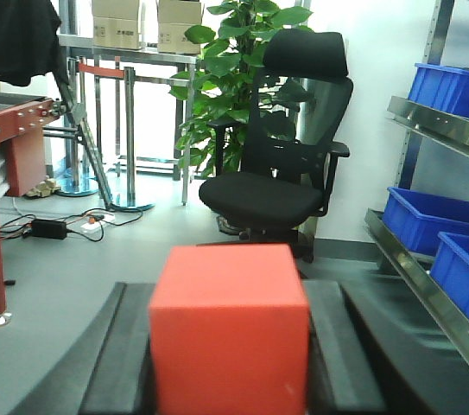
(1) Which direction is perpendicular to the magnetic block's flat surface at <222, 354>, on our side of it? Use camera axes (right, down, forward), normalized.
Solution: x=0.04, y=0.27, z=-0.96
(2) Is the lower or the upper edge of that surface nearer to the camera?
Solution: The upper edge
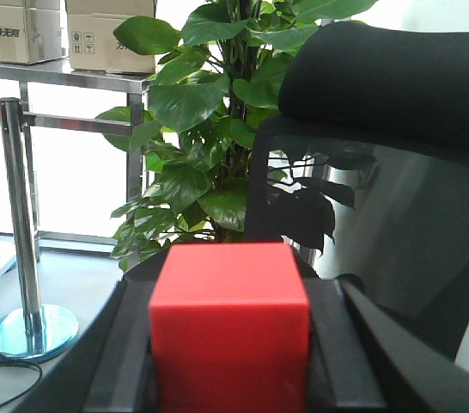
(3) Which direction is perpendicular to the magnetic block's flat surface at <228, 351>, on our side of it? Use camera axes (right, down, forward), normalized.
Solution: x=0.02, y=0.38, z=-0.93
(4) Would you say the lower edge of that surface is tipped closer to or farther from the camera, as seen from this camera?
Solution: Farther from the camera
